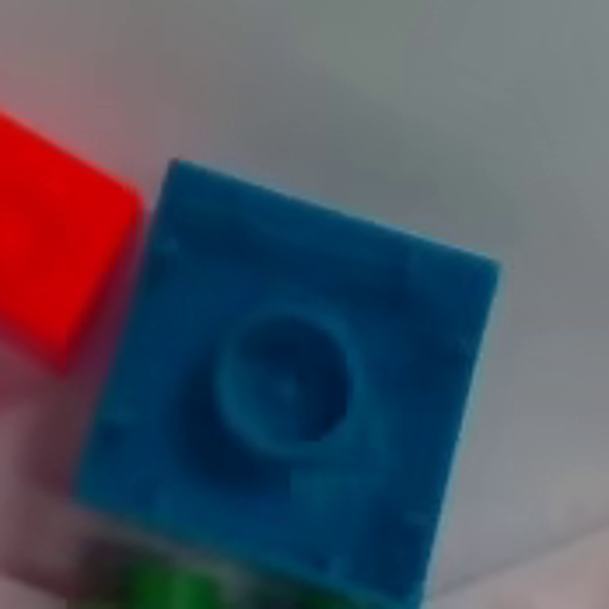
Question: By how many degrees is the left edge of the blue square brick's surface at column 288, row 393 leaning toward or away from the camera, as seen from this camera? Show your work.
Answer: Normal (right, down, forward): x=0.06, y=-0.16, z=-0.98
Result: 3° toward the camera

